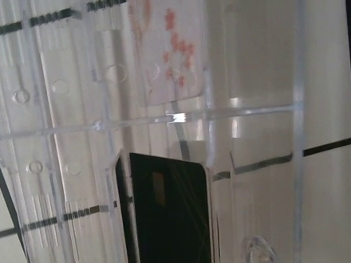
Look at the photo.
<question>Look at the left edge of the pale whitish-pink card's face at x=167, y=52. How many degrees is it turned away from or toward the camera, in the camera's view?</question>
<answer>10 degrees toward</answer>
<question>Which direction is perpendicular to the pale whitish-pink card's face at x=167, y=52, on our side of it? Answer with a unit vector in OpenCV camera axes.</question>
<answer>x=0.20, y=0.03, z=-0.98</answer>
